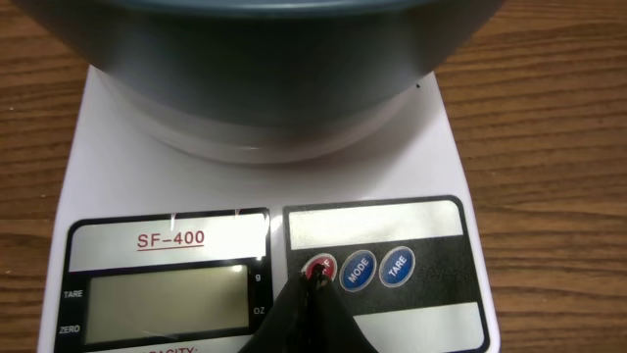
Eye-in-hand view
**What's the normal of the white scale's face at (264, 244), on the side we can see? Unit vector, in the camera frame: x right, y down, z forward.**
(0.08, -0.30, -0.95)

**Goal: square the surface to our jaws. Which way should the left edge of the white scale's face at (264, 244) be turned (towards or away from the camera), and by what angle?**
turn it away from the camera by 5°

